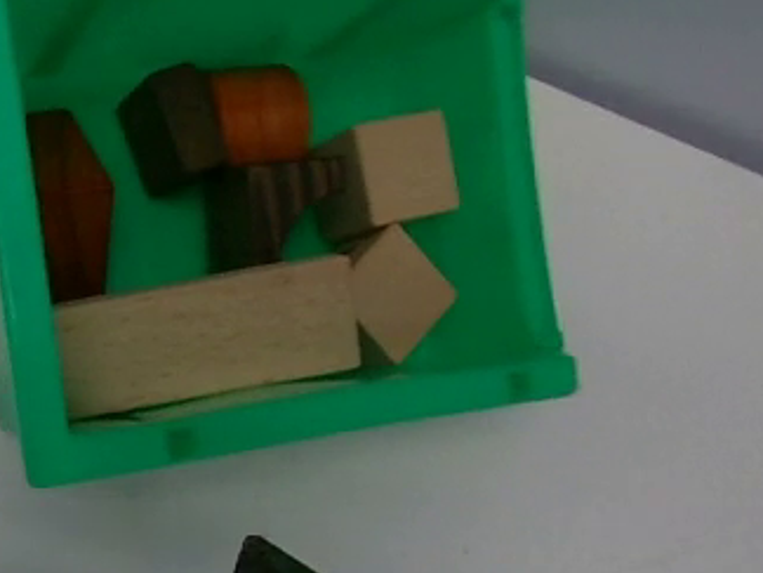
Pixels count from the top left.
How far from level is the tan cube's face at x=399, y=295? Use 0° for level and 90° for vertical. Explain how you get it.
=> Normal (right, down, forward): (0.55, -0.07, -0.83)
Up: (0.53, -0.13, -0.84)
Result: 4°
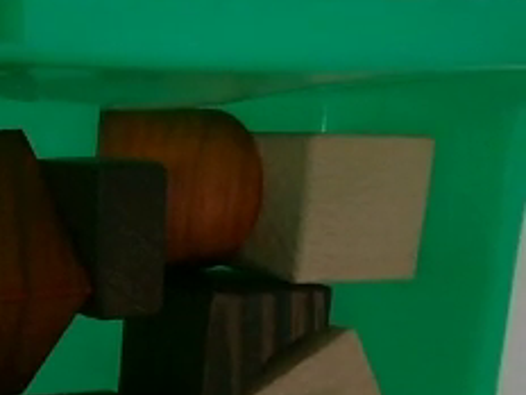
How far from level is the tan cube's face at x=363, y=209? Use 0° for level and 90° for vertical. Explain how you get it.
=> Normal (right, down, forward): (0.55, 0.08, -0.83)
Up: (0.25, -0.04, -0.97)
Result: 20°
